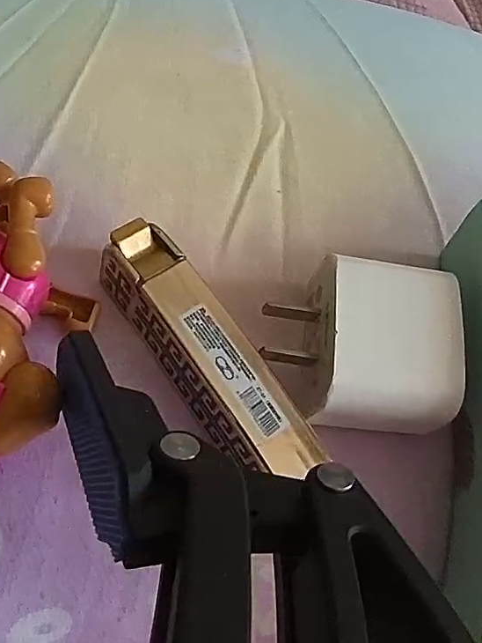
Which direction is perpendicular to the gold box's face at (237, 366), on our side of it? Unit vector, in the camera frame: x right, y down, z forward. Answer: x=0.29, y=-0.42, z=-0.86
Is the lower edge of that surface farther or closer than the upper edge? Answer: closer
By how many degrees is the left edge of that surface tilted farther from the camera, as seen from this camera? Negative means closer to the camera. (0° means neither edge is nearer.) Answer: -18
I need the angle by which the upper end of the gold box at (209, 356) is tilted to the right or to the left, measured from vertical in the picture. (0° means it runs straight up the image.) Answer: to the left by 37 degrees
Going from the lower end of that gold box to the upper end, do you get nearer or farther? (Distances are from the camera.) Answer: farther
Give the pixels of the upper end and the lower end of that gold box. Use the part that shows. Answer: (112, 231) and (300, 482)
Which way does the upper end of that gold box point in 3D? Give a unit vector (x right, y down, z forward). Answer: x=-0.64, y=-0.75, z=0.19
